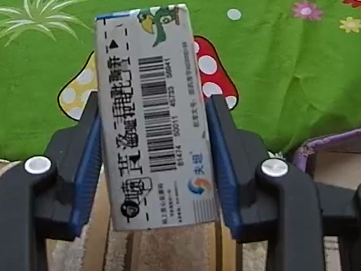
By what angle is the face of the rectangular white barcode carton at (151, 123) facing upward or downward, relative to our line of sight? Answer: up by 6 degrees
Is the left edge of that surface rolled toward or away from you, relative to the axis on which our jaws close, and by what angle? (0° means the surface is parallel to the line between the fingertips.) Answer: away by 5 degrees
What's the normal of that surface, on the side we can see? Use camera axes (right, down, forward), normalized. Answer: x=-0.02, y=-0.07, z=-1.00
